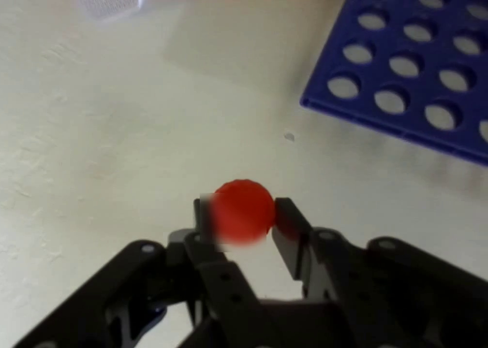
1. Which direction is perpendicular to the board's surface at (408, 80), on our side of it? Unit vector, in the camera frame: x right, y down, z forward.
[0.02, -0.28, -0.96]
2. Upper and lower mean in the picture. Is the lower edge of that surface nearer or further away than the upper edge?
nearer
